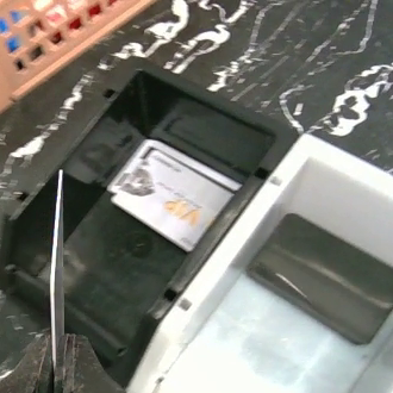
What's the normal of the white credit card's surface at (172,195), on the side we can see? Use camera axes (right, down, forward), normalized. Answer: [0.00, -0.46, -0.89]
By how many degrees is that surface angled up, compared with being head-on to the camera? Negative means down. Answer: 27
